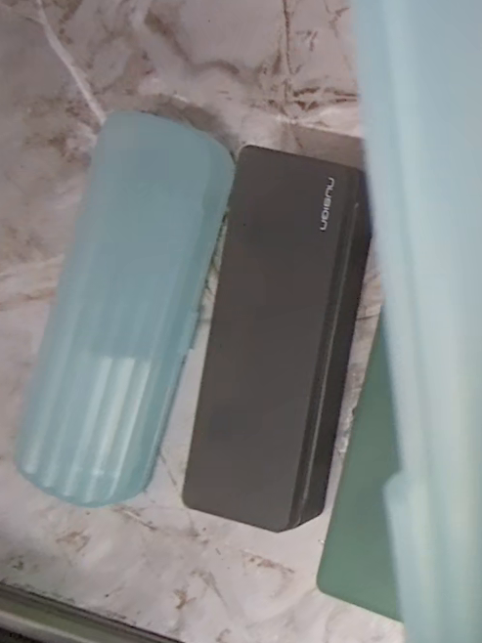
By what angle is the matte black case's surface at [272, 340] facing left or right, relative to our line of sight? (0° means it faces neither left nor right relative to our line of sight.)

43° left

